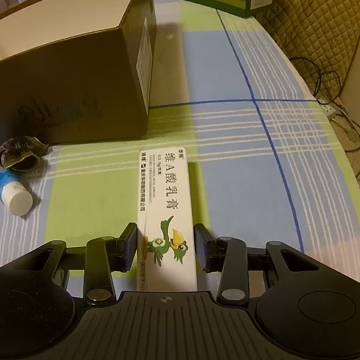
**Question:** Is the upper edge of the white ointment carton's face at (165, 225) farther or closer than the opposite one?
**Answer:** Farther.

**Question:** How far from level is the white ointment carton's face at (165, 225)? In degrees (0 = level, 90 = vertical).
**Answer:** 4 degrees.

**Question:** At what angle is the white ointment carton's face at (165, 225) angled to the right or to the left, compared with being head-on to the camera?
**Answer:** Left by 5 degrees.

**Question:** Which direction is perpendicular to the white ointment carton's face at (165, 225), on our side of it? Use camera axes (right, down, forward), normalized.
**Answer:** [-0.02, -0.51, -0.86]

